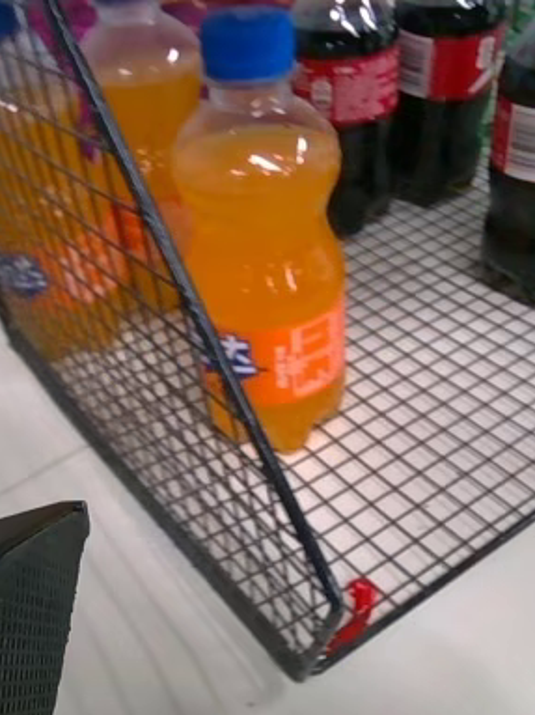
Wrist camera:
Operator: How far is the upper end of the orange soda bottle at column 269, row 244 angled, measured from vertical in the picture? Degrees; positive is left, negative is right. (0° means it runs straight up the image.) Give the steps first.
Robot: Ends: upper column 235, row 7; lower column 299, row 450
Result: 8
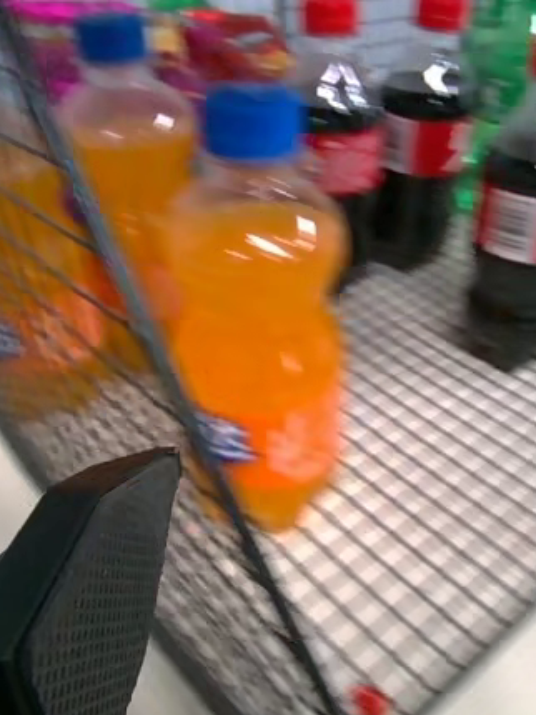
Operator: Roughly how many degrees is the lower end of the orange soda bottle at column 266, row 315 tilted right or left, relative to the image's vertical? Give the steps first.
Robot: Ends: lower column 290, row 529; upper column 240, row 83
Result: 6° right
